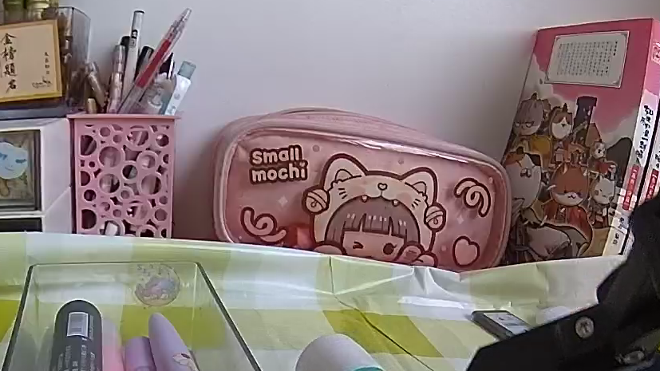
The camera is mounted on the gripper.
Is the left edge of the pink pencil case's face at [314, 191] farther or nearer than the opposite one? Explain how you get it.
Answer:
Normal (right, down, forward): [0.20, 0.16, -0.97]
Result: nearer
